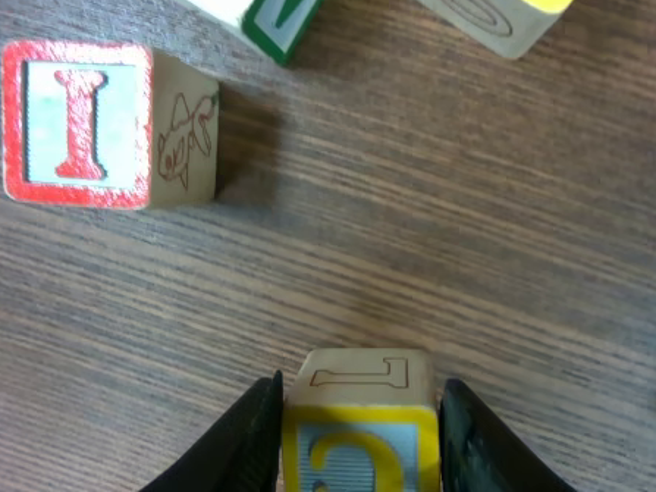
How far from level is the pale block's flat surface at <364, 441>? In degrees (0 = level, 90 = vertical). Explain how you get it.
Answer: Normal (right, down, forward): (-0.10, 0.13, -0.99)
Up: (-0.15, 0.14, -0.98)
Result: 3°
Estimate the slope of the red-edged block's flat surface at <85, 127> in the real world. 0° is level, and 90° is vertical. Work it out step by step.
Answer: Normal (right, down, forward): (-0.13, 0.14, -0.98)
Up: (-0.15, 0.14, -0.98)
Result: 1°
